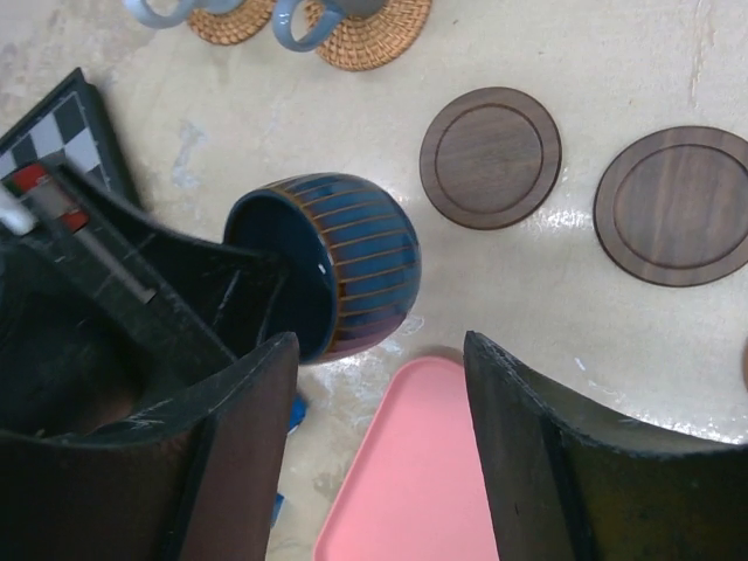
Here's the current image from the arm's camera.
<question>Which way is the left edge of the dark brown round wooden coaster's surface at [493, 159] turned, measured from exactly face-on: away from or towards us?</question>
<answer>Away.</answer>
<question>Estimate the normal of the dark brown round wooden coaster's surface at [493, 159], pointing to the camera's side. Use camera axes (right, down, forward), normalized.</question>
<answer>(-0.40, 0.08, -0.91)</answer>
